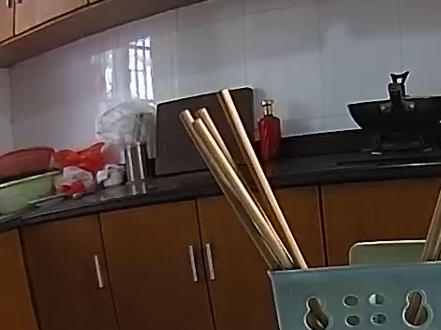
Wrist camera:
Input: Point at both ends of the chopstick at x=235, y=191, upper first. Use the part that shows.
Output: x=185, y=109 and x=286, y=272
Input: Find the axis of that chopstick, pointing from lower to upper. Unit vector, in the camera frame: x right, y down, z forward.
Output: (-0.51, -0.81, -0.29)
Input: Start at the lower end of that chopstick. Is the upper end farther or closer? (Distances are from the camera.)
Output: Closer.
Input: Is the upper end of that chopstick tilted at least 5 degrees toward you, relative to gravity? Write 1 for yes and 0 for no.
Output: 1
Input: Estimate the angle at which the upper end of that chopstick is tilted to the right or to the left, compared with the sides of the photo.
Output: 32 degrees to the left.
